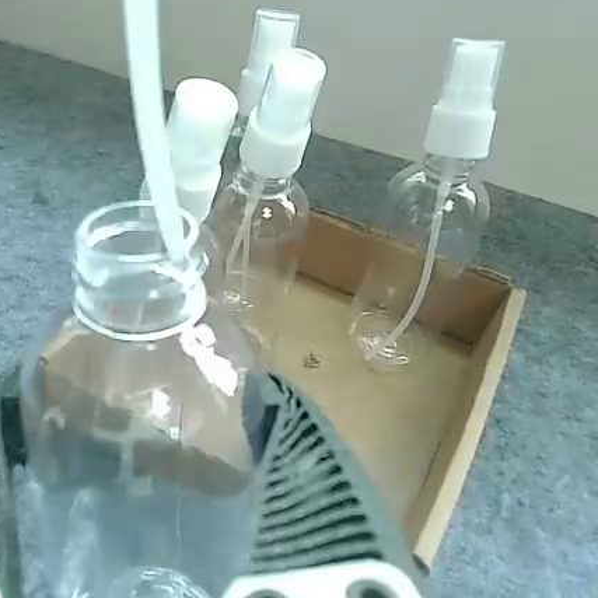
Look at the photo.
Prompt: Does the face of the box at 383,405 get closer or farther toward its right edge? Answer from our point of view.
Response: farther

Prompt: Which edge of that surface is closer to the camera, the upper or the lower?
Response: lower

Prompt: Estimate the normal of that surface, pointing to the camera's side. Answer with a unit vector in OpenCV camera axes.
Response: (0.17, -0.74, -0.65)

